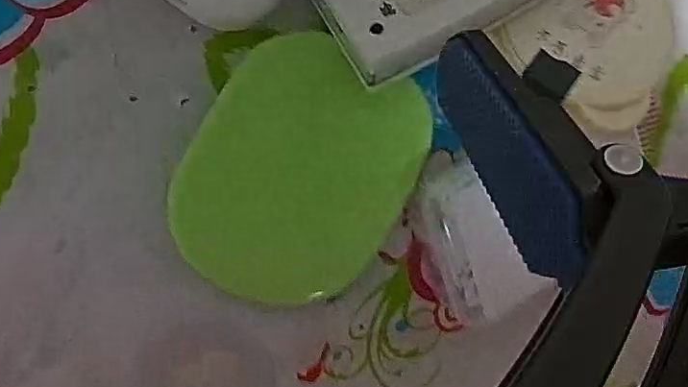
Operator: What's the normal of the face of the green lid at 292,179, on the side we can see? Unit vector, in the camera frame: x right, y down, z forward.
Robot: [0.27, 0.14, -0.95]
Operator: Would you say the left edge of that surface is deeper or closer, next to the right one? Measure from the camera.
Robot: closer
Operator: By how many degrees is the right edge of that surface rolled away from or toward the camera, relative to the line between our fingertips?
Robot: 0 degrees
